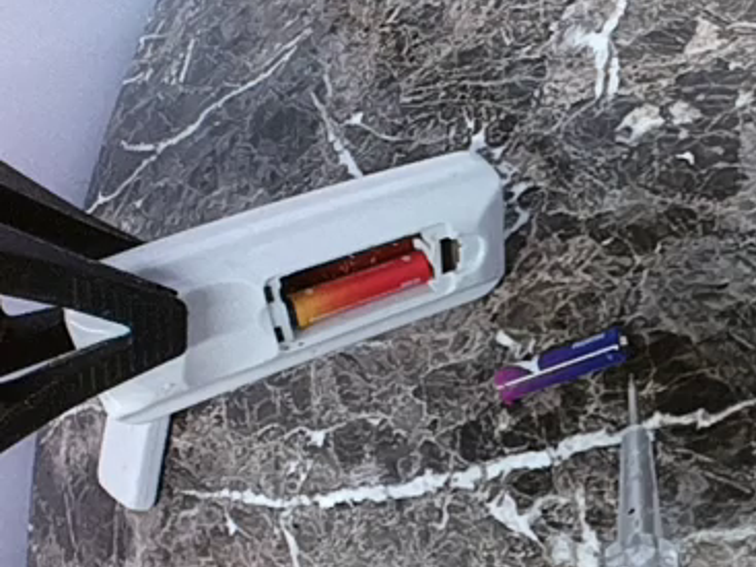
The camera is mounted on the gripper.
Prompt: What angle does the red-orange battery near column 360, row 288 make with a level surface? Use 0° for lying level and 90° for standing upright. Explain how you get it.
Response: Ends: right column 431, row 264; left column 290, row 314
Axis, left to right (right, down, forward): [0.90, -0.31, 0.30]
Up: [-0.70, -0.27, -0.66]
Result: 48 degrees

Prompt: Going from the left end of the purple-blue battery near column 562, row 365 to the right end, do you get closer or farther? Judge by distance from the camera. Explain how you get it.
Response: Ends: right column 627, row 342; left column 497, row 388
Axis, left to right (right, down, forward): [0.71, -0.35, -0.61]
Result: Closer

